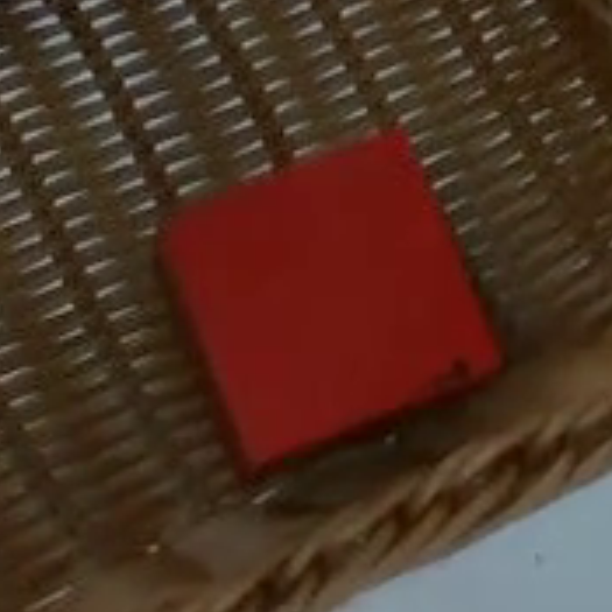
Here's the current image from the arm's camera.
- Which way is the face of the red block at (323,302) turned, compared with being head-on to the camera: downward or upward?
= upward
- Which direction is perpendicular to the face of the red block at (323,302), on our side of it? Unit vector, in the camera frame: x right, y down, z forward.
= x=-0.11, y=-0.27, z=-0.96
